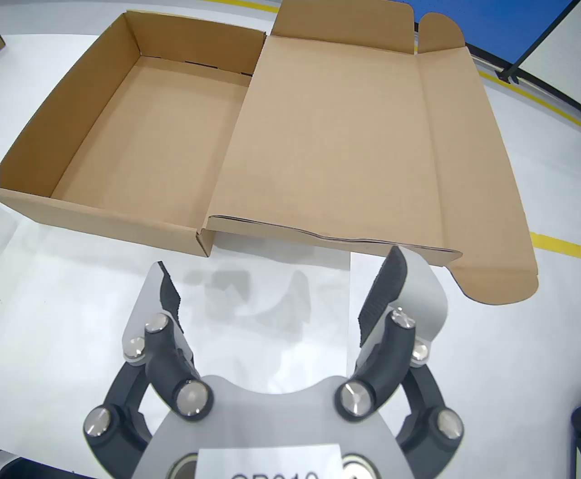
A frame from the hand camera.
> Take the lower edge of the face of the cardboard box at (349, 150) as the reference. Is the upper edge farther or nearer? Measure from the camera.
Farther
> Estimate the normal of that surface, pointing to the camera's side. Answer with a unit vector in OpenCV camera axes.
(0.05, -0.31, -0.95)
